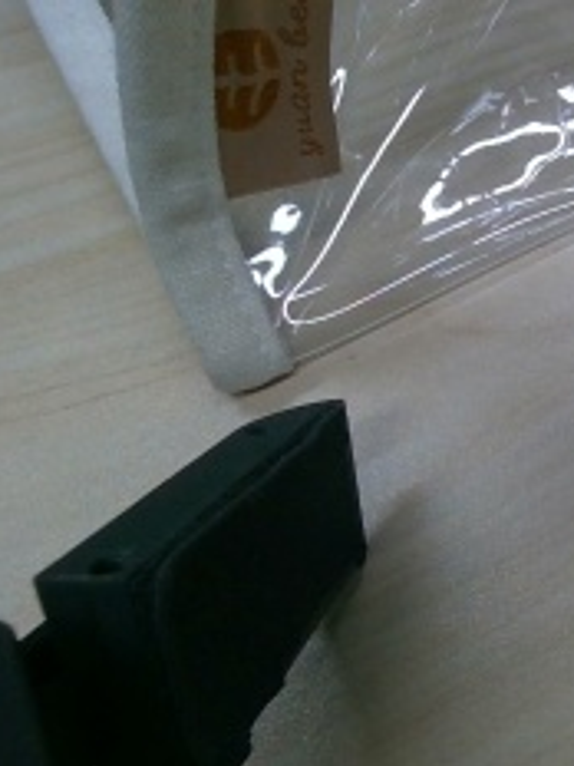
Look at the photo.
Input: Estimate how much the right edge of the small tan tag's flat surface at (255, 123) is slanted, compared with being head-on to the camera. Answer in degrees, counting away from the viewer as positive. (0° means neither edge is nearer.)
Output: 30
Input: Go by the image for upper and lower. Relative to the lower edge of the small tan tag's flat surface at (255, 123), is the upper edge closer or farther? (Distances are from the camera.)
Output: closer
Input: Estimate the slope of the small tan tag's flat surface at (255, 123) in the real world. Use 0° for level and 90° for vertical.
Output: 86 degrees
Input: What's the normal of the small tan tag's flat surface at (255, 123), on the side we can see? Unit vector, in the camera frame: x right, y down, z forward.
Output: x=0.51, y=0.56, z=-0.65
